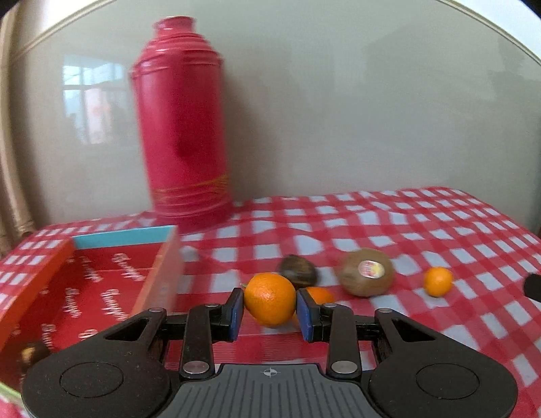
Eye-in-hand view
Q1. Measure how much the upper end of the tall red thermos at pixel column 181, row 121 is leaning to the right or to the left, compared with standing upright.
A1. to the right by 1°

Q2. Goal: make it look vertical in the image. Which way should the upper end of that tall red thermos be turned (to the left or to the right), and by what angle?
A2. turn it to the right by 5°

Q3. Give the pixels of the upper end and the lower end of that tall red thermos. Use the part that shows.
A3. column 176, row 15 and column 196, row 229

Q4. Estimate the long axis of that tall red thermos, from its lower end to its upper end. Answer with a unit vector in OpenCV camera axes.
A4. [-0.03, -0.92, -0.39]

